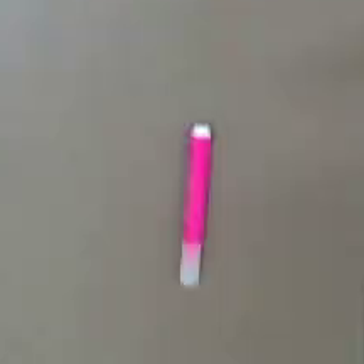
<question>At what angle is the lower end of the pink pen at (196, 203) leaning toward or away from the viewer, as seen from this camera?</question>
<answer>away by 22°</answer>
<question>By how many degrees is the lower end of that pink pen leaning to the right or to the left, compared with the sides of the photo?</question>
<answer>left by 5°</answer>
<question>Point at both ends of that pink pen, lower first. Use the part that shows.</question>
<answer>(188, 285) and (203, 123)</answer>
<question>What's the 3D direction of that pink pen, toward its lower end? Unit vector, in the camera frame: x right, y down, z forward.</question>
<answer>x=-0.08, y=0.94, z=0.34</answer>
